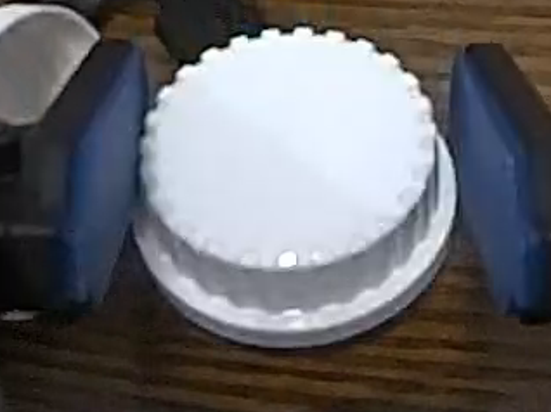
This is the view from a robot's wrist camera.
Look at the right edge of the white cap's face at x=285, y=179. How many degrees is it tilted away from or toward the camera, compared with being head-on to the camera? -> Toward by 4 degrees.
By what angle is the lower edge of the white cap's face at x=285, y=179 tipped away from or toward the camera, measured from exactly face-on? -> Toward by 30 degrees.
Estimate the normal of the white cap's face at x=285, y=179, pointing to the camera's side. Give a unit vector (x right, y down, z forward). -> [-0.07, -0.48, -0.88]
